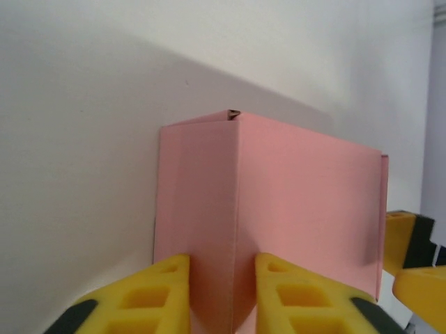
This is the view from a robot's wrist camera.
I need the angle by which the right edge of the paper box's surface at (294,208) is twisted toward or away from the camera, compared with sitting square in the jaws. away from the camera by 46°
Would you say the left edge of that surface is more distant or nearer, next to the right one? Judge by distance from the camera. nearer
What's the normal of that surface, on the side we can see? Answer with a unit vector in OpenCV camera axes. (0.71, 0.00, -0.71)
